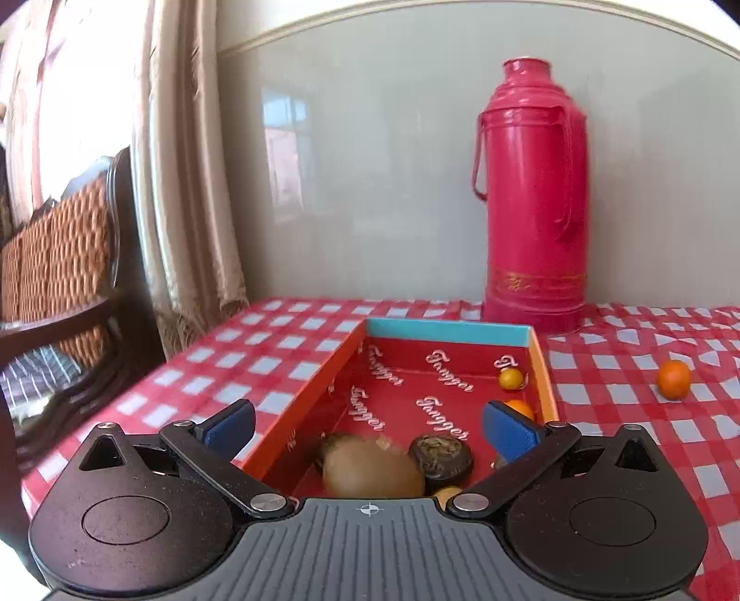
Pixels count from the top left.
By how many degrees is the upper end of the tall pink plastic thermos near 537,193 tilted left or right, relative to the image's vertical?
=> Left by 2 degrees
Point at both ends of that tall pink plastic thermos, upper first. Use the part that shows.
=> 521,58 and 533,332
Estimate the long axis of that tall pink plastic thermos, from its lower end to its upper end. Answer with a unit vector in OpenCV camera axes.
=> x=-0.11, y=-0.94, z=-0.33
